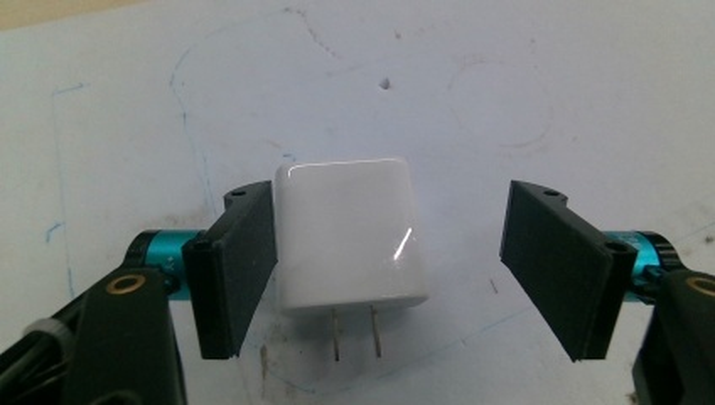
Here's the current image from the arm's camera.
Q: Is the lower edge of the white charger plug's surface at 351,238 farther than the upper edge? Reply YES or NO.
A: NO
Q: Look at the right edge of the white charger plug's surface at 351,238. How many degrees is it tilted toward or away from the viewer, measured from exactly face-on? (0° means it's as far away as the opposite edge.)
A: away by 1 degree
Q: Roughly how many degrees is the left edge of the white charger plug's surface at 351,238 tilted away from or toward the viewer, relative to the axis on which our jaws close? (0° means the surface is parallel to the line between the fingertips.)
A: toward by 2 degrees
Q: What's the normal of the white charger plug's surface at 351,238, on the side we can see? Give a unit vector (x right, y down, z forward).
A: [0.04, -0.41, -0.91]
